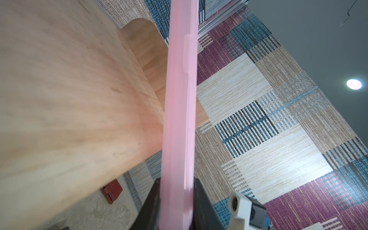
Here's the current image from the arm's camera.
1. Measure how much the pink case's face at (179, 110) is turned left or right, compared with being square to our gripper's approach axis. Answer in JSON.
{"direction": "left", "degrees": 8}
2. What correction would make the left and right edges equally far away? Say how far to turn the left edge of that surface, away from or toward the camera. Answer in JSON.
{"turn": "toward", "degrees": 6}
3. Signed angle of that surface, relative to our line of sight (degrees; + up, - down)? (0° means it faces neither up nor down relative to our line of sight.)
11
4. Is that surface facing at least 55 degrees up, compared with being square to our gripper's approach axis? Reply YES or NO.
NO
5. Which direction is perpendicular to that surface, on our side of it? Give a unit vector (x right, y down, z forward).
x=-0.07, y=-0.16, z=-0.98
